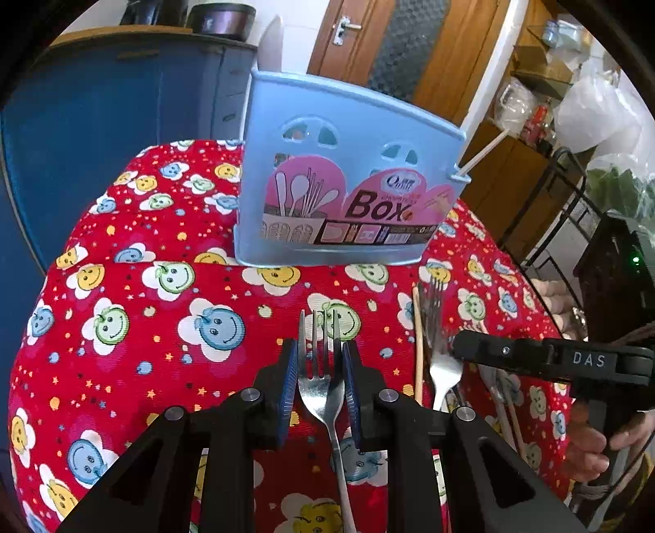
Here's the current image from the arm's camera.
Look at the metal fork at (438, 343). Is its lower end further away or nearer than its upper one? Nearer.
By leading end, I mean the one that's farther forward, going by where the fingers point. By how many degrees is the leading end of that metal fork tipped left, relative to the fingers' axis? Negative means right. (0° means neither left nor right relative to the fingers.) -8
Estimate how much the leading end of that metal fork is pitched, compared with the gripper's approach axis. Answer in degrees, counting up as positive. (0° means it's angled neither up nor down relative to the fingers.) 28
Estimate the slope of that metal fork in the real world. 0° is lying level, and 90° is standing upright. 4 deg.
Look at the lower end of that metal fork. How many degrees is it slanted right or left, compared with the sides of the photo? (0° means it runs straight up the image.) Right by 10 deg.
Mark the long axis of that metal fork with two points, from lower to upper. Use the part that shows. (448, 408) and (424, 279)
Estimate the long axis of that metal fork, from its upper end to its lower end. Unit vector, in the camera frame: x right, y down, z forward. (-0.10, 0.64, -0.76)
